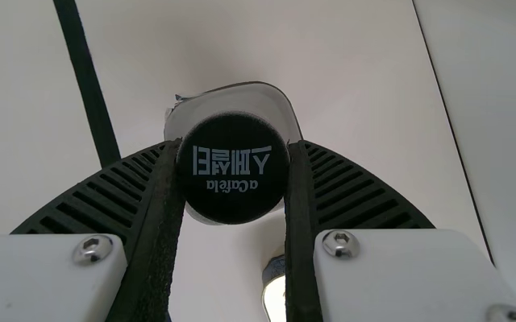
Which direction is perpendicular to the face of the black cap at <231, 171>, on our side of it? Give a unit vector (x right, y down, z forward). (0.02, 0.18, -0.98)
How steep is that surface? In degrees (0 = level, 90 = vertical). 5°
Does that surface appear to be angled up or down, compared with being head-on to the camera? Down
